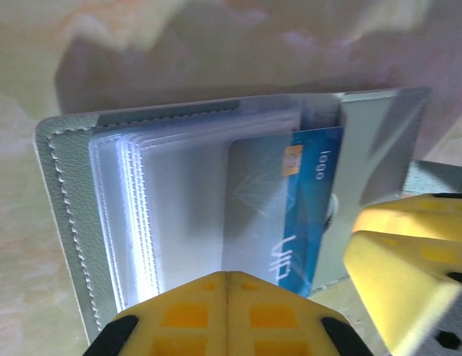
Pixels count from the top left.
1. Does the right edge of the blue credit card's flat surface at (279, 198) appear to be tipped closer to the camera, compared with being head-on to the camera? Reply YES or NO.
NO
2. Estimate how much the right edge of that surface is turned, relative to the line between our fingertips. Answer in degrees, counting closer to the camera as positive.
-29
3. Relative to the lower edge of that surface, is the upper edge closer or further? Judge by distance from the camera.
closer
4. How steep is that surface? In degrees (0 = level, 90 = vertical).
2 deg
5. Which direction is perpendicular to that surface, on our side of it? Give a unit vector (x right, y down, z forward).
(0.49, 0.35, -0.80)
